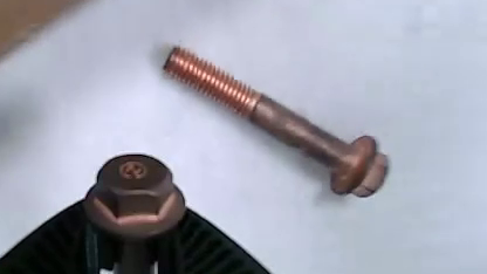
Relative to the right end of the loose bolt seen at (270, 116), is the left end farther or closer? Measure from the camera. Closer
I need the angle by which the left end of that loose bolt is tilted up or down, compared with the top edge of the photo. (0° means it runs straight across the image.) 31 degrees up
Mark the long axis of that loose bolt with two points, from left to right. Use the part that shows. (168, 55) and (383, 183)
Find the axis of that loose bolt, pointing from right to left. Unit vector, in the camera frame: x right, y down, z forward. [-0.83, -0.49, -0.26]
